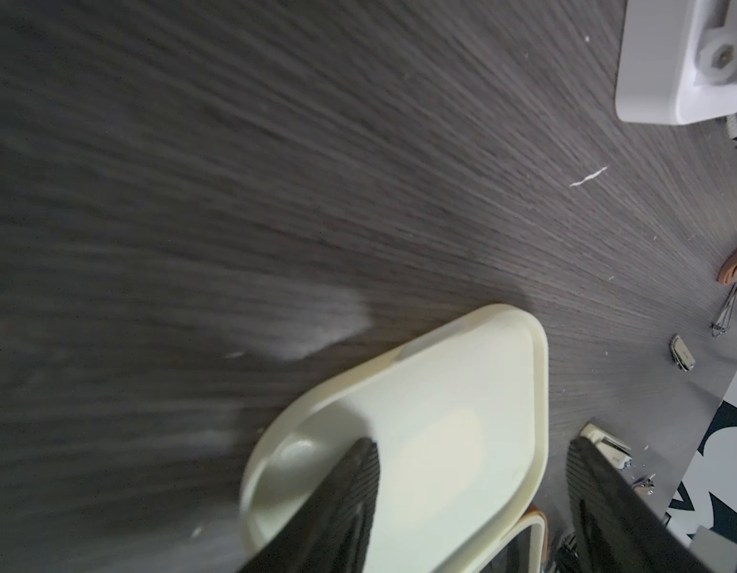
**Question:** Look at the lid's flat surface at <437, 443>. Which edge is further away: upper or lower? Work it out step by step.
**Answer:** Normal (right, down, forward): [0.34, 0.33, -0.88]
Result: The lower edge.

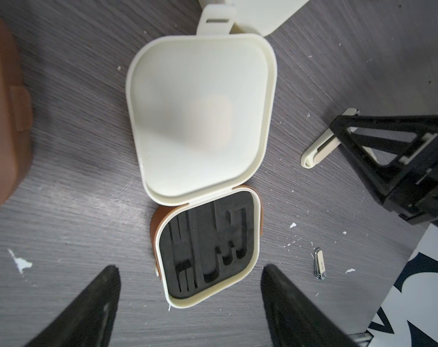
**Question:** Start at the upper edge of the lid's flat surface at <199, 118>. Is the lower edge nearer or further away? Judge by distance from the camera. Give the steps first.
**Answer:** Normal (right, down, forward): [0.48, 0.47, -0.74]
Result: Further away.

